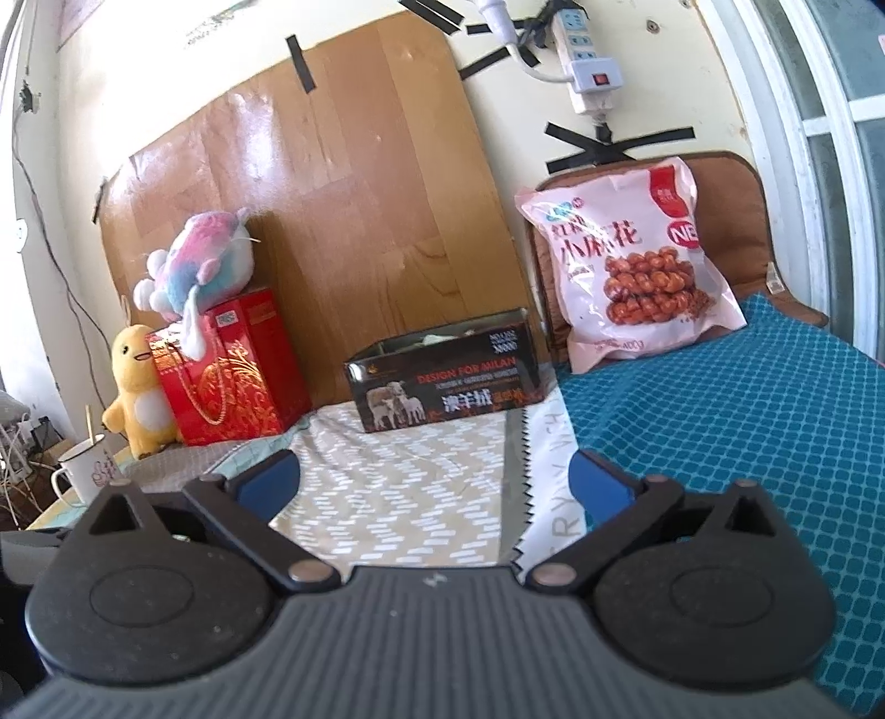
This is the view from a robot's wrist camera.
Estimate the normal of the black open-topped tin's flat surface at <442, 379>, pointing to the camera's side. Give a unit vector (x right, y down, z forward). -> [-0.20, 0.25, -0.95]
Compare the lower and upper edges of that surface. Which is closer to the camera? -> Upper.
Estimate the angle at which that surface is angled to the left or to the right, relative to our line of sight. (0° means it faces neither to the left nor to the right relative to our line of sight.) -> Left by 12°.
